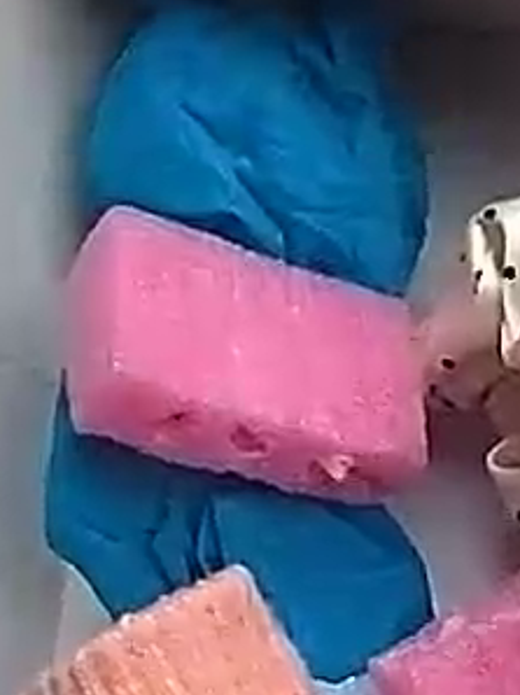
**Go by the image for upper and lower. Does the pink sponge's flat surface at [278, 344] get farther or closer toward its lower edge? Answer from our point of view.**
Closer

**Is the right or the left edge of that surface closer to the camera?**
Left

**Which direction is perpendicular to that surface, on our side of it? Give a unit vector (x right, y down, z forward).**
[0.48, -0.50, -0.72]

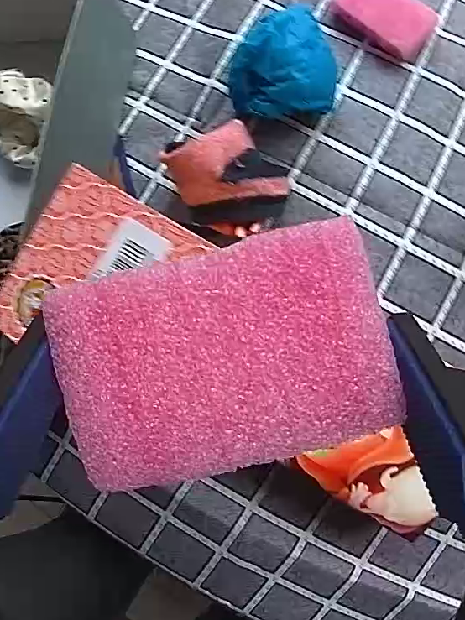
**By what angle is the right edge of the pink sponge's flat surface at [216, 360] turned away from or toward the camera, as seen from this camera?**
4° toward

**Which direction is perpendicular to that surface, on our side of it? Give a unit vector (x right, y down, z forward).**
[-0.03, -0.02, -1.00]

